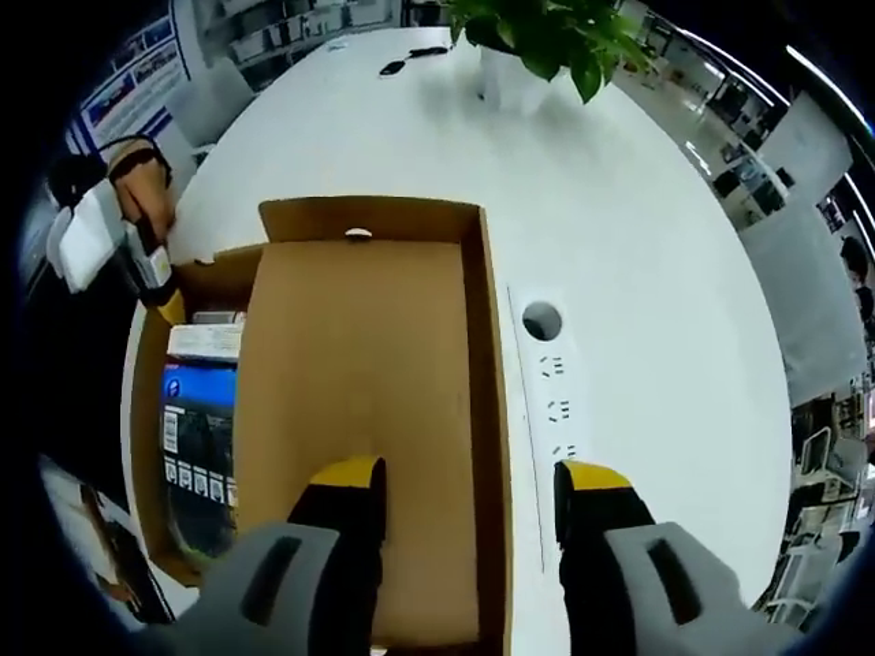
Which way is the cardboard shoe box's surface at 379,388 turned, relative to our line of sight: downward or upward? upward
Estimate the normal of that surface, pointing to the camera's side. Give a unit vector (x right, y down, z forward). x=0.11, y=-0.35, z=-0.93
